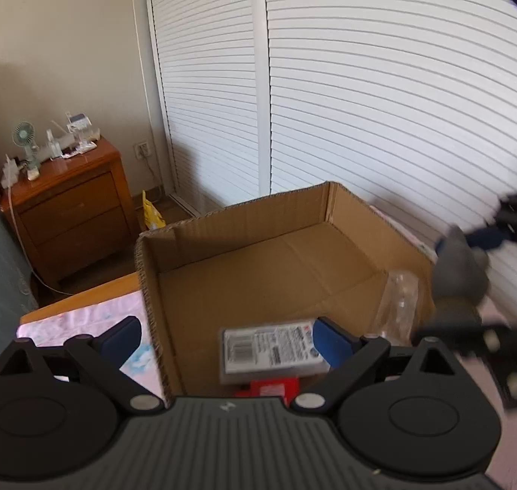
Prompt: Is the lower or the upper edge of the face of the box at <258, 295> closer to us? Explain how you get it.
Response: Normal (right, down, forward): [-0.01, -0.76, -0.65]
Result: Lower.

